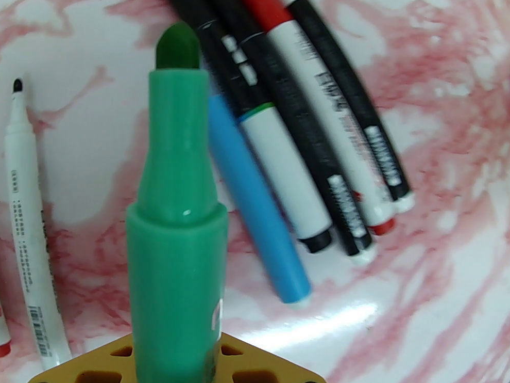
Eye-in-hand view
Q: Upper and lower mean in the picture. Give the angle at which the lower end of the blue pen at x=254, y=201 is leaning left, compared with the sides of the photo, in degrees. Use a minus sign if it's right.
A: -25
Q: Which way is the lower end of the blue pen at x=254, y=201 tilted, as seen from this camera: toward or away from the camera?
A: Away from the camera
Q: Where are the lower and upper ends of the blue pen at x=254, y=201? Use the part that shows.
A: x=299, y=303 and x=205, y=99
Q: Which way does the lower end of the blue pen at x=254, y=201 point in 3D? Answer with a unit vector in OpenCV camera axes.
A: x=0.43, y=0.90, z=0.11
